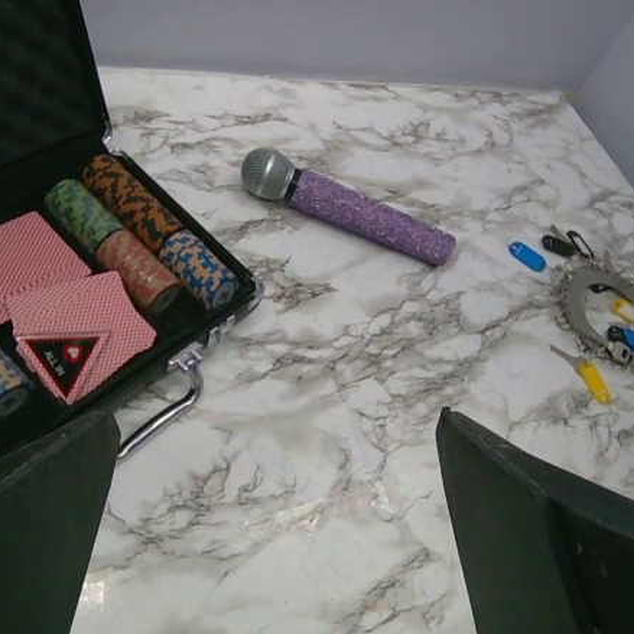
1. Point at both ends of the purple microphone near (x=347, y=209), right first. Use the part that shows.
(x=450, y=253) and (x=242, y=166)
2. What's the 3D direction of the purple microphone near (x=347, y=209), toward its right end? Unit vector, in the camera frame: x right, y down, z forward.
x=0.92, y=0.35, z=0.18
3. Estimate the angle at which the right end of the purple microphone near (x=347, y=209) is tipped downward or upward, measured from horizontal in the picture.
23 deg downward.
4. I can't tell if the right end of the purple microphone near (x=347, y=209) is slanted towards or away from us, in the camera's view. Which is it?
Away from us.
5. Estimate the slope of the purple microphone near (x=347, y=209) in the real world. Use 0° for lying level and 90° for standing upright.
3 deg.
